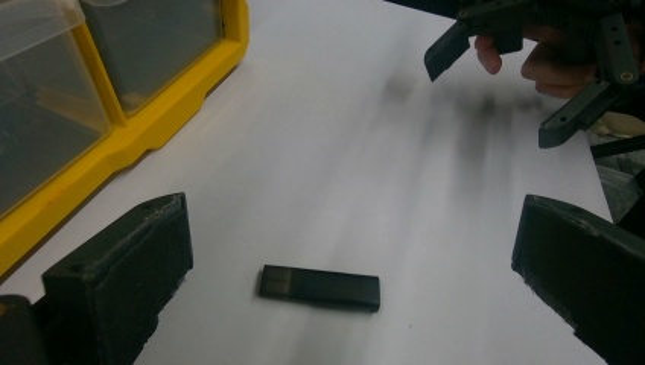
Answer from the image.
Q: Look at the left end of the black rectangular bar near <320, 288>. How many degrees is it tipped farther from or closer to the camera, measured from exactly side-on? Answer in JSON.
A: {"direction": "closer", "degrees": 4}
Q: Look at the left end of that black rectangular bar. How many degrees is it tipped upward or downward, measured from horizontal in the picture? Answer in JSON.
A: {"direction": "up", "degrees": 8}
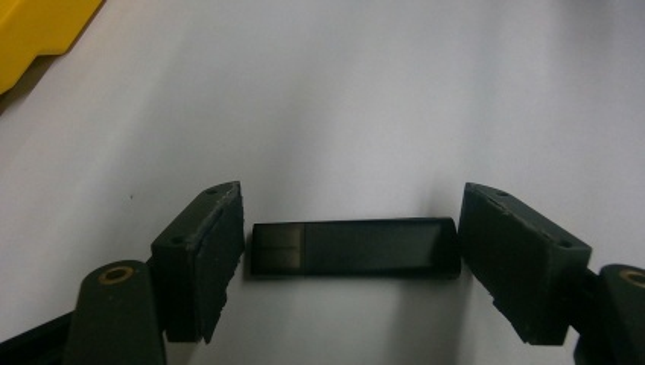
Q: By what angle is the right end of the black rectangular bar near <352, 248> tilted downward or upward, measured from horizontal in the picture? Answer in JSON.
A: {"direction": "none", "degrees": 0}
